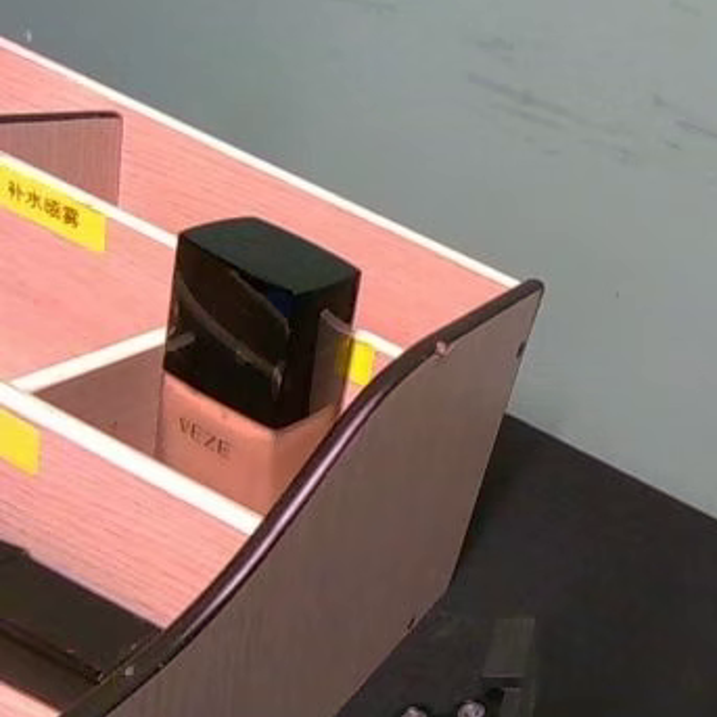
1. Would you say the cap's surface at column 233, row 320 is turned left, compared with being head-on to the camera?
yes
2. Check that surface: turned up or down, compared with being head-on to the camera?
down
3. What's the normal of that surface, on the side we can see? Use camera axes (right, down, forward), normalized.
(-0.56, 0.32, -0.77)
